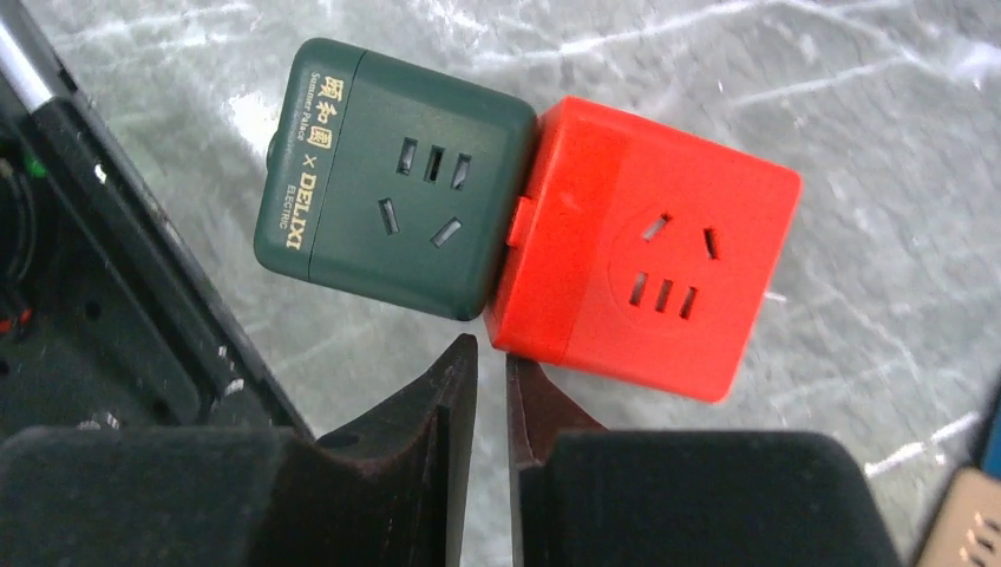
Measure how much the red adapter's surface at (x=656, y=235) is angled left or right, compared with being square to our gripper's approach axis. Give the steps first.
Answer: Normal (right, down, forward): [0.06, 0.19, -0.98]
Fingers: [0.02, -0.77, 0.64]
Result: 6 degrees right
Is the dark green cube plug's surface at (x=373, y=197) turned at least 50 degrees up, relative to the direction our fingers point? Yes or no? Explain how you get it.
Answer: Normal (right, down, forward): [0.00, 0.18, -0.98]
Fingers: [0.02, -0.77, 0.64]
Result: no
